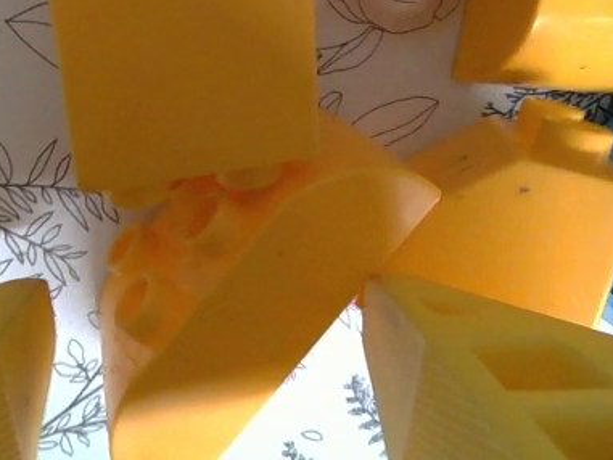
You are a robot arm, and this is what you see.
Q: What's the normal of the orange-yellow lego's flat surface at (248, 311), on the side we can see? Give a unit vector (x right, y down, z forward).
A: (0.31, 0.50, -0.81)
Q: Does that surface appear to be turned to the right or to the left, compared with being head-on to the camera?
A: Right
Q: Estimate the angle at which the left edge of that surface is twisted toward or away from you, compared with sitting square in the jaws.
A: Toward by 9 degrees
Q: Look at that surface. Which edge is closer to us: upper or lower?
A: Upper
